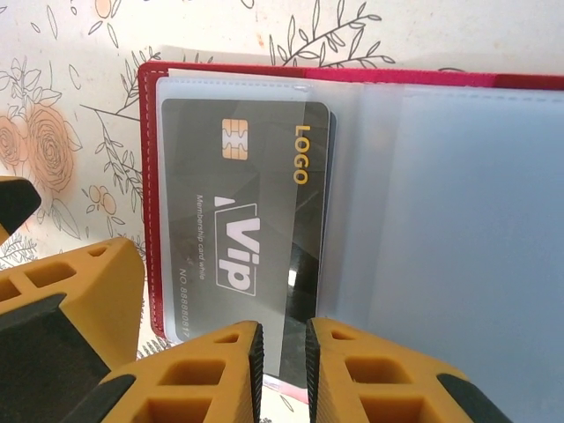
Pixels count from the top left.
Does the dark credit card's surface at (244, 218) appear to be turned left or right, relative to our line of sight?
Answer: left
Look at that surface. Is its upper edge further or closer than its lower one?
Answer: closer
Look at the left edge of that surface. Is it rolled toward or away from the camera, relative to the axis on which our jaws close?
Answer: away from the camera
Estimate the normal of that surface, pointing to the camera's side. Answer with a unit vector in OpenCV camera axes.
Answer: (-0.43, 0.23, -0.87)
